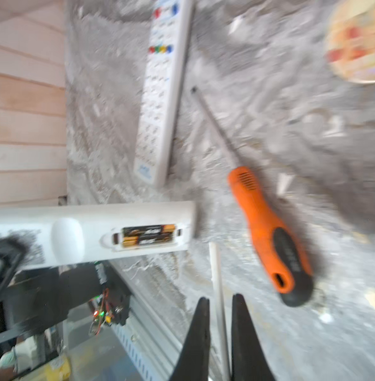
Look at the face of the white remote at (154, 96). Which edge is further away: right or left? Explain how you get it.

Normal (right, down, forward): x=-0.74, y=0.06, z=-0.67
Result: Left

